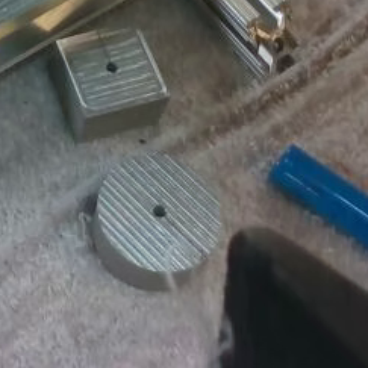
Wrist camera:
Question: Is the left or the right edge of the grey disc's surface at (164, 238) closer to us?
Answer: left

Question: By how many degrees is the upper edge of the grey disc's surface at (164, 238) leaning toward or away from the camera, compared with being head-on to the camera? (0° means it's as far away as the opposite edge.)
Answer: 16° away

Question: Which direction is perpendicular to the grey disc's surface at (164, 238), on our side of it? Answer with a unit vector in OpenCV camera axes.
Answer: [0.18, -0.33, -0.93]

